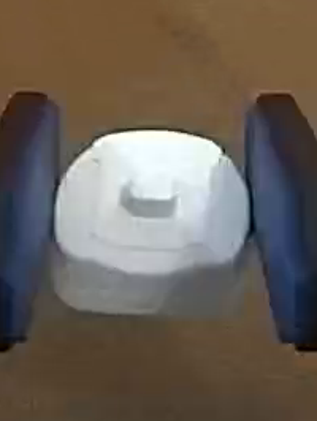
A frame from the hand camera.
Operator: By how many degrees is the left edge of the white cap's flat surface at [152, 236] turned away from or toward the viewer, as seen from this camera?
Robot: 1 degree away.
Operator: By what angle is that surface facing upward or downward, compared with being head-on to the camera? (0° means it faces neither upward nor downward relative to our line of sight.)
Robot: 29 degrees up.
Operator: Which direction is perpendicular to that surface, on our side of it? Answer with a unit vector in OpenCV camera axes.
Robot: [-0.01, -0.51, -0.86]
